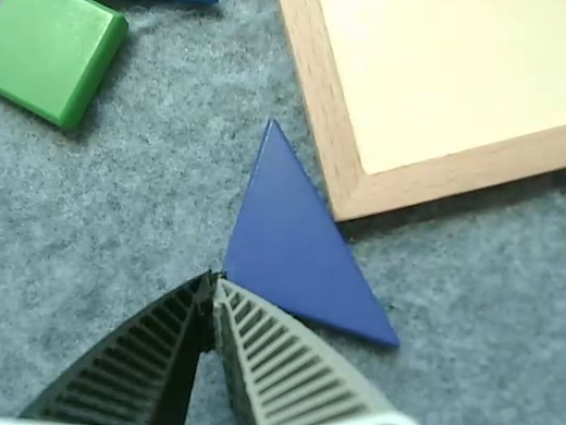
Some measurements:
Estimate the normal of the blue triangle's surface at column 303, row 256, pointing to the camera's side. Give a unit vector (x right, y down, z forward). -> [-0.06, -0.09, -0.99]
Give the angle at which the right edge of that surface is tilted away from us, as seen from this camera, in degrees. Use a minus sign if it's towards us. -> -1
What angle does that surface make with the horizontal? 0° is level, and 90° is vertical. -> 1 degree
